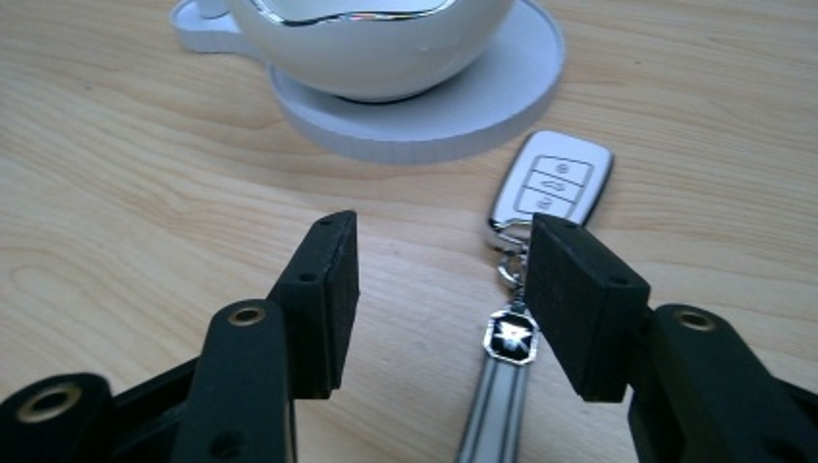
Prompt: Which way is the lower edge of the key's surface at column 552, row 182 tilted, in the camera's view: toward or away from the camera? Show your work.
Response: Normal (right, down, forward): [-0.01, -0.56, -0.83]
Result: Toward the camera

